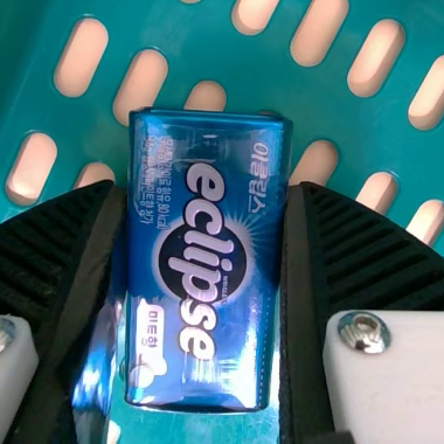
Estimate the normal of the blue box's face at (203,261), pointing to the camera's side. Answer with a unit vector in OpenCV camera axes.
x=-0.03, y=0.25, z=-0.97
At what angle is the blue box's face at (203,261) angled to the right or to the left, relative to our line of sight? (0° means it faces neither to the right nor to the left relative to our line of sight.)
4 degrees left
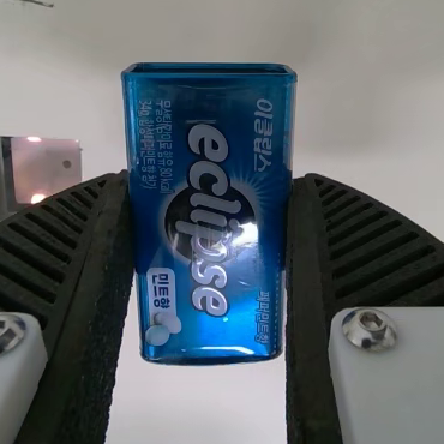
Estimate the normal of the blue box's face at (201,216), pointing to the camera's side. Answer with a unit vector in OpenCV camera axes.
x=-0.04, y=0.35, z=-0.94
